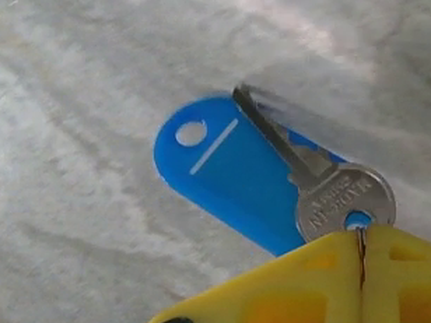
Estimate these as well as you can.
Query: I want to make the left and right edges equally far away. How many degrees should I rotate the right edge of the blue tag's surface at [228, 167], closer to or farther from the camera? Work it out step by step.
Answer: Normal (right, down, forward): [-0.24, -0.32, -0.92]
Result: turn it 13 degrees farther from the camera
